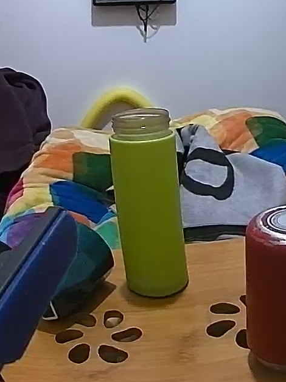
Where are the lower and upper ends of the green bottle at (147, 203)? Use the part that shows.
(157, 298) and (141, 107)

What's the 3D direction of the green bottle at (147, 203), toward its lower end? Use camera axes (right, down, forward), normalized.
[0.07, 0.93, 0.35]

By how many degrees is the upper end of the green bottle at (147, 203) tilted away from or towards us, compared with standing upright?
3 deg away from us

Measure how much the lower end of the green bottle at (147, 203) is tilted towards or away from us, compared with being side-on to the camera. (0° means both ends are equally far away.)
24 deg away from us

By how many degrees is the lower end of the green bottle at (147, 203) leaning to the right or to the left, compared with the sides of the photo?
5 deg to the right

